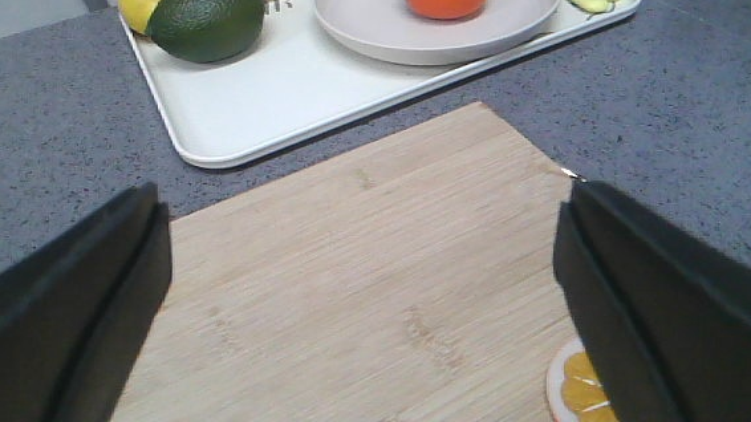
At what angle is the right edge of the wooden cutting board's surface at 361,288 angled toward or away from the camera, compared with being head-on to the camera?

5° toward the camera.

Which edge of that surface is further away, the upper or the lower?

The upper edge.

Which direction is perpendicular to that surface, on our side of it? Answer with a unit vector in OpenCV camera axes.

(-0.06, -0.70, -0.71)

